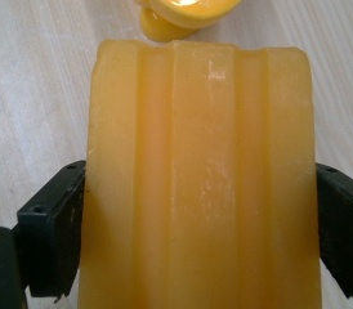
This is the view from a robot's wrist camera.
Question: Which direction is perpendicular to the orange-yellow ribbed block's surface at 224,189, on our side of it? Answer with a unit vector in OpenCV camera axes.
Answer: [0.08, -0.10, -0.99]

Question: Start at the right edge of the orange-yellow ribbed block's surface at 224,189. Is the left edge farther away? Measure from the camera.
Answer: Nope

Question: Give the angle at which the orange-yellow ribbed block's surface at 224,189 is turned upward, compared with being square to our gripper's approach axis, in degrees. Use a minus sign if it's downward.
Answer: 23

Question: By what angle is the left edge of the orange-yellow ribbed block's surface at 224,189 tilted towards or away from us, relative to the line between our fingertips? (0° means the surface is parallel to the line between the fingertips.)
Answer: 2° towards

